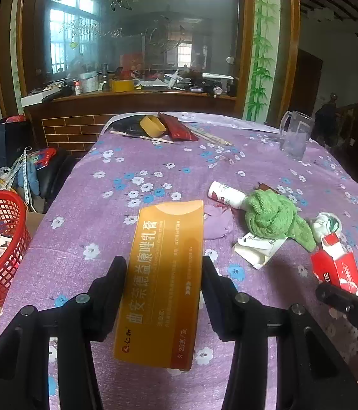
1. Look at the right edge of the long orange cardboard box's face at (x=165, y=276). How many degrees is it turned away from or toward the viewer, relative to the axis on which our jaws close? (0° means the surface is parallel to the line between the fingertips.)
Toward the viewer by 11 degrees
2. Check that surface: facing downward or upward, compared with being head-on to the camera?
Upward
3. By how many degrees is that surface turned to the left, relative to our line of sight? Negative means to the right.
11
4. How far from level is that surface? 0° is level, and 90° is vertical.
14 degrees
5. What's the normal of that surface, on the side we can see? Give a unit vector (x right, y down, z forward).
(-0.12, -0.68, -0.72)
